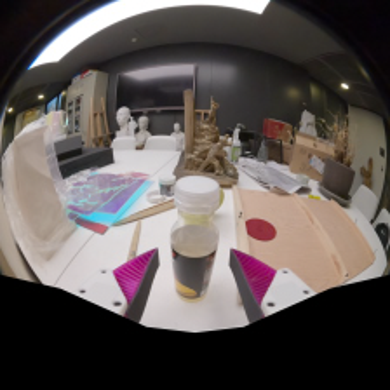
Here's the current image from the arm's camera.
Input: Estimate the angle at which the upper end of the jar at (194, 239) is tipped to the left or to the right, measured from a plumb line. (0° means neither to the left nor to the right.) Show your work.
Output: Ends: upper (199, 176); lower (190, 300)
Axis, lower to upper (right, down, forward): (0.06, -0.93, -0.37)
Up: (0.05, -0.89, -0.46)
Result: 0 degrees.
